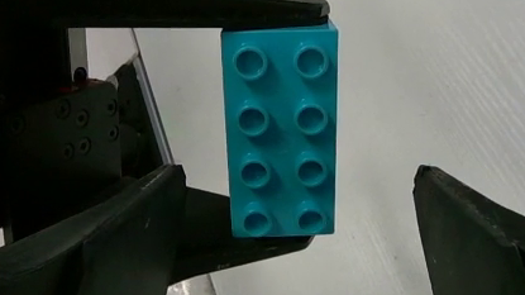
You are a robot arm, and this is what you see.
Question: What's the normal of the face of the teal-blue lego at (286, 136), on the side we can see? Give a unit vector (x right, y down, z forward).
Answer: x=-0.04, y=0.38, z=-0.92

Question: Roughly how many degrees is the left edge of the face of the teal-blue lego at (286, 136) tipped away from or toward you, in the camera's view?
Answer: 0 deg

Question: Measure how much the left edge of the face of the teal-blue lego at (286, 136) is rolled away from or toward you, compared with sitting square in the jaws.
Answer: 3 deg toward

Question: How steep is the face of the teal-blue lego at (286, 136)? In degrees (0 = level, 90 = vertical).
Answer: 47 deg

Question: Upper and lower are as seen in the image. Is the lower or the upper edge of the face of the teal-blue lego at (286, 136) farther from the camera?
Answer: lower

